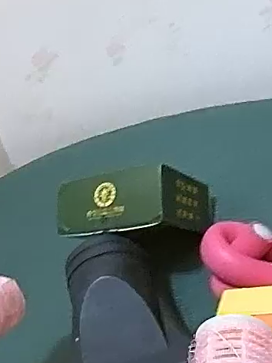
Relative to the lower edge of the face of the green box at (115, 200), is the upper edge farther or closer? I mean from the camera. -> farther
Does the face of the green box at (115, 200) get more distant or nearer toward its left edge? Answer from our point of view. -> more distant
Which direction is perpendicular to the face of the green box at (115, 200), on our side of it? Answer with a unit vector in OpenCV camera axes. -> (-0.48, -0.21, -0.85)
